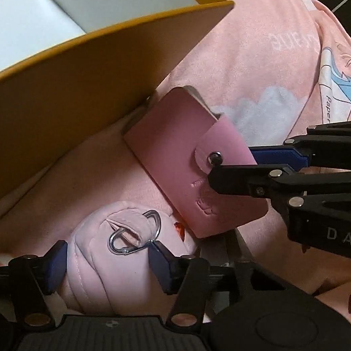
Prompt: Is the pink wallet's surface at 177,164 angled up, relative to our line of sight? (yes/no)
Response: no

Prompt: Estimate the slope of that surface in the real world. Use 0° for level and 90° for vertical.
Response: 62°

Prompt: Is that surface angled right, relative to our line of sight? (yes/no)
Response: no

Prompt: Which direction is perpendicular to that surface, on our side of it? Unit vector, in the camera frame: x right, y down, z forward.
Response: x=-0.36, y=0.32, z=-0.88

